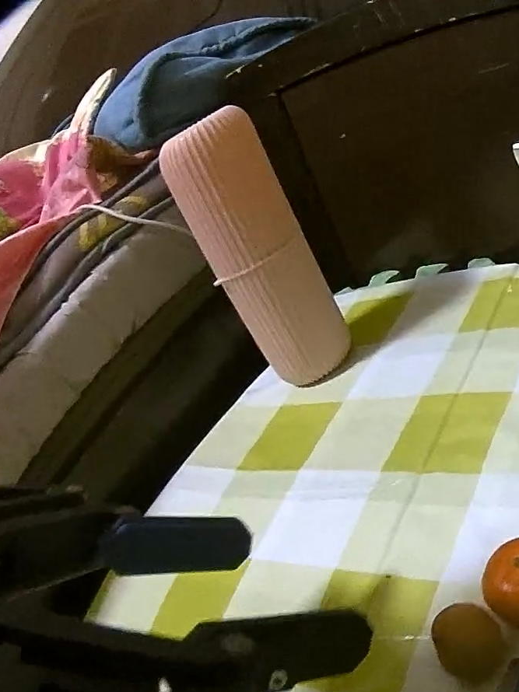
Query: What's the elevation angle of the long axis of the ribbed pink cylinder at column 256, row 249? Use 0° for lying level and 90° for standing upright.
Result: 87°
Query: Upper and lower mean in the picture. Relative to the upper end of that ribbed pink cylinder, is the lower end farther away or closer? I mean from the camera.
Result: farther away
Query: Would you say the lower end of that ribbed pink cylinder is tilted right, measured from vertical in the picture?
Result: yes
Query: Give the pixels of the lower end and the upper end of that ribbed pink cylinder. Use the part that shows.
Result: column 325, row 375 and column 195, row 123
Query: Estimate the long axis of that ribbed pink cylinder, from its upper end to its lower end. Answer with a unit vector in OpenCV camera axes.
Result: [0.51, 0.77, 0.37]
